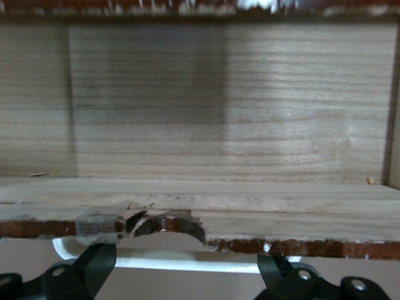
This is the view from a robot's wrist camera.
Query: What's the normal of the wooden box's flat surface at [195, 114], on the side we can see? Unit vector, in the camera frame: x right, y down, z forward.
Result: [-0.05, 0.14, -0.99]
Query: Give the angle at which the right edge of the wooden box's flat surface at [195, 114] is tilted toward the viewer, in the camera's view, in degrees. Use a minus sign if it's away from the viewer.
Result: 4
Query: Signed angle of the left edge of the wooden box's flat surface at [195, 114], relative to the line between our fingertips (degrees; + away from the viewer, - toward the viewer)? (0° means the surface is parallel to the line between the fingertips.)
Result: 2
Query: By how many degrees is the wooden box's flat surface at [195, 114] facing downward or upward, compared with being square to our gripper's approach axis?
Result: 4° downward.
